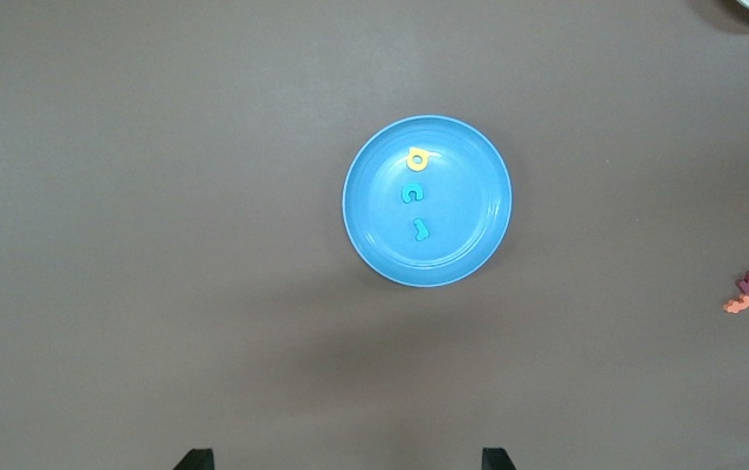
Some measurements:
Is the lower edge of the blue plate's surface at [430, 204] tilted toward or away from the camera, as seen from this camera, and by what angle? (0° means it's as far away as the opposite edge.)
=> Away by 5°.
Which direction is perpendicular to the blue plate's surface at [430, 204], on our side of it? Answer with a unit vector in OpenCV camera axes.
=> [0.03, 0.15, -0.99]
